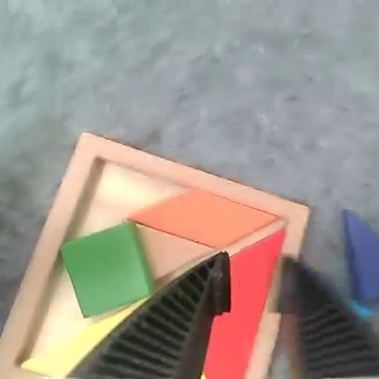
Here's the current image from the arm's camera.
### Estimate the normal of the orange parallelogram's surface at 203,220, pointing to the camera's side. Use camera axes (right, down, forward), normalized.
x=-0.03, y=-0.23, z=-0.97

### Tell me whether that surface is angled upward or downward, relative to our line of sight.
Up

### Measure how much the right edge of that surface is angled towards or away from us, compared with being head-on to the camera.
0°

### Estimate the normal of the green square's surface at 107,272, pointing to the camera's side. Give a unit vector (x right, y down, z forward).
x=-0.08, y=-0.18, z=-0.98

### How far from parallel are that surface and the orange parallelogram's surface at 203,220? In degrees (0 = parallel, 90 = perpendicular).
4°

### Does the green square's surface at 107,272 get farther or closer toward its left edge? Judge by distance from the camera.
Farther

